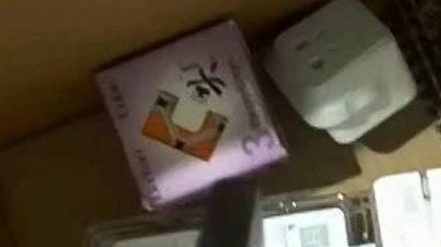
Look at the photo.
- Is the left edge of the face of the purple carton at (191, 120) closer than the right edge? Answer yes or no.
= No.
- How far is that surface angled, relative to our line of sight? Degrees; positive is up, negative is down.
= 5
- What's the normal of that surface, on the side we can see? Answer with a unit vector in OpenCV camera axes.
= [-0.13, -0.09, -0.99]
